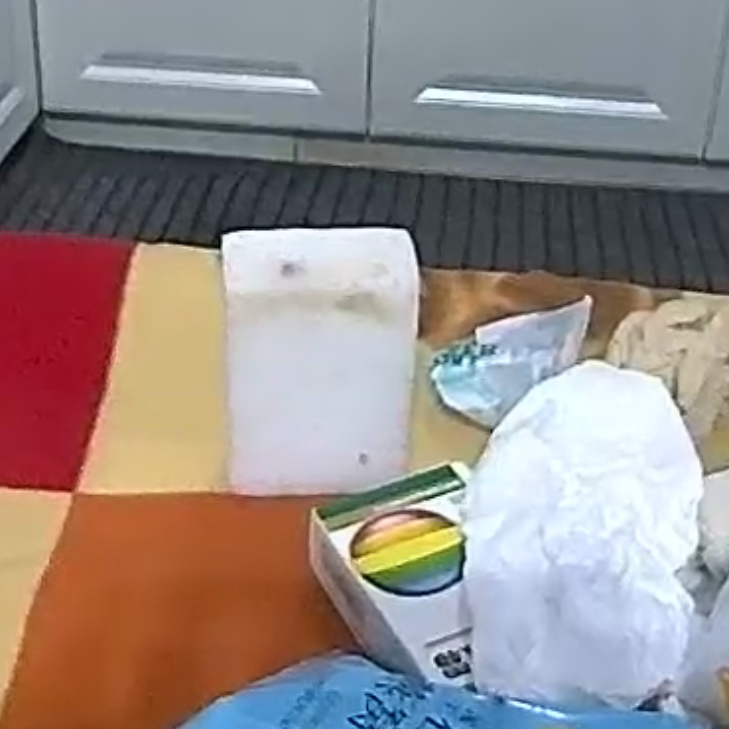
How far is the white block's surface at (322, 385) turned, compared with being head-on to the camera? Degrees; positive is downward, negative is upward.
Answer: 41
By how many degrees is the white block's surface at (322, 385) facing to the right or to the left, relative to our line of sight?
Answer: Right by 3°
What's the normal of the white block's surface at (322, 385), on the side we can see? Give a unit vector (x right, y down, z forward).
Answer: (0.07, 0.65, -0.76)
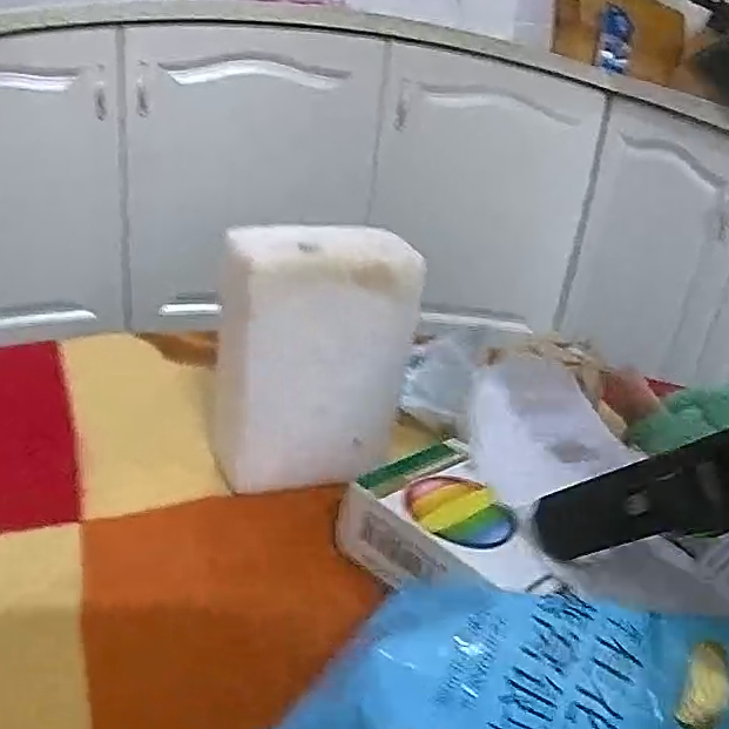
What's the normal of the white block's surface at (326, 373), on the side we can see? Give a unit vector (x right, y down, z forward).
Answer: (0.39, 0.49, -0.78)
